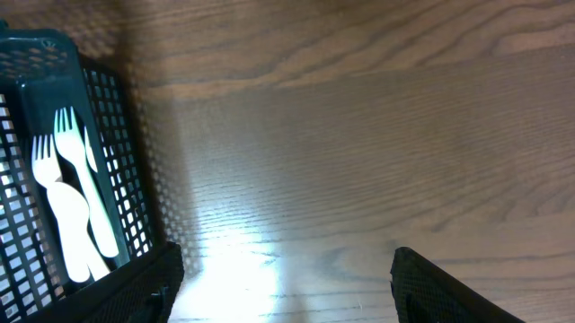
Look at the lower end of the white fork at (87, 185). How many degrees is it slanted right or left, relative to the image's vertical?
21° right

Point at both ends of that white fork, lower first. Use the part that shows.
(114, 256) and (58, 109)

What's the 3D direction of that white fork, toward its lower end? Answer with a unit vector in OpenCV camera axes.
x=0.23, y=0.95, z=0.19

